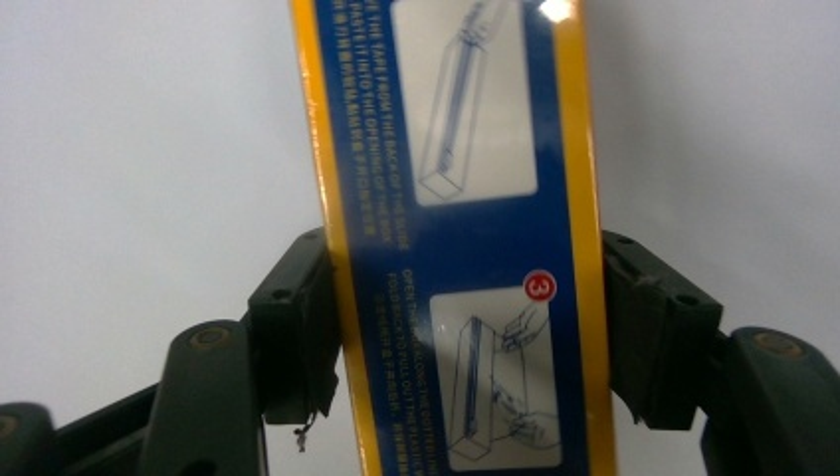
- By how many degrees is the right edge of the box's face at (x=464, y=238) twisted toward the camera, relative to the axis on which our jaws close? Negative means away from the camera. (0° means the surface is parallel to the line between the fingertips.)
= 3
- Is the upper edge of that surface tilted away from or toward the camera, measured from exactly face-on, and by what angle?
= toward by 7°
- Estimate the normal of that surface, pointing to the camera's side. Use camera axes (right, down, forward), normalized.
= [-0.05, 0.11, -0.99]
